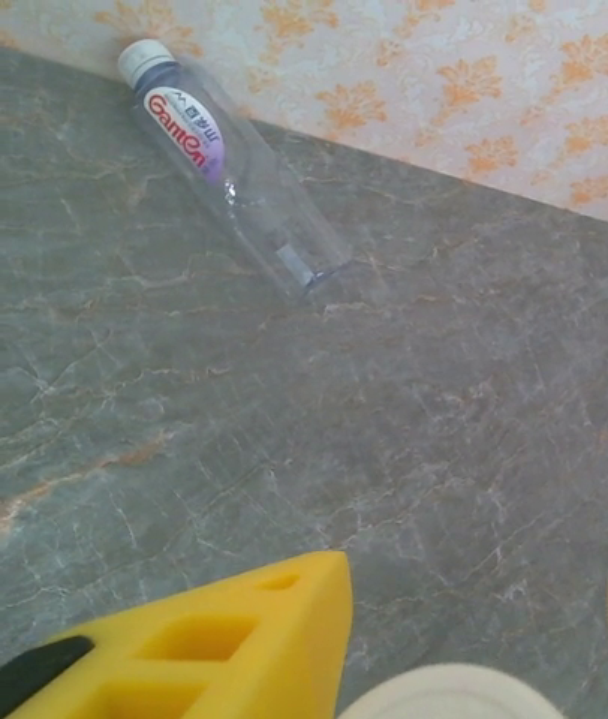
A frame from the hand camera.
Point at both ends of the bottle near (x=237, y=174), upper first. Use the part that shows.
(x=134, y=42) and (x=321, y=283)
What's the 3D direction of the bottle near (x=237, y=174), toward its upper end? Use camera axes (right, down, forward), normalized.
x=-0.62, y=-0.79, z=-0.01
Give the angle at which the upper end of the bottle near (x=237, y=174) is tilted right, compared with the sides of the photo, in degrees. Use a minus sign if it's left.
-38
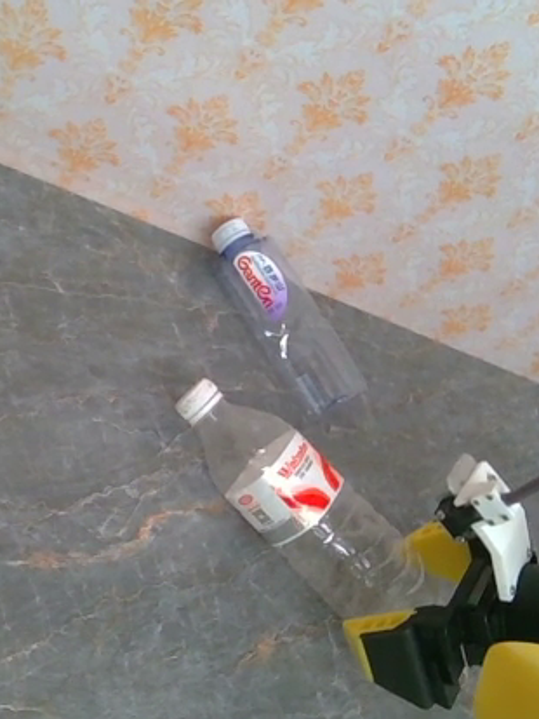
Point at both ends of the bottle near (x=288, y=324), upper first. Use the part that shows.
(x=224, y=223) and (x=351, y=427)
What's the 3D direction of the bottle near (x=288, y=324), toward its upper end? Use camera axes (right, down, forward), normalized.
x=-0.52, y=-0.85, z=0.06
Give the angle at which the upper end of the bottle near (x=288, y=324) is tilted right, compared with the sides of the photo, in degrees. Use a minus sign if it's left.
-32
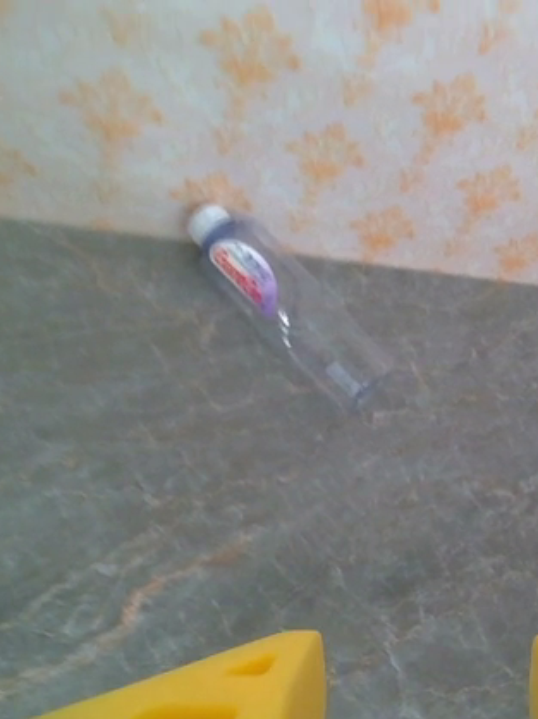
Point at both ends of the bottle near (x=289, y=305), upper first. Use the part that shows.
(x=197, y=208) and (x=374, y=394)
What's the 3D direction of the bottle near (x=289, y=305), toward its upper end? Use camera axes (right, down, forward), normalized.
x=-0.66, y=-0.71, z=0.25
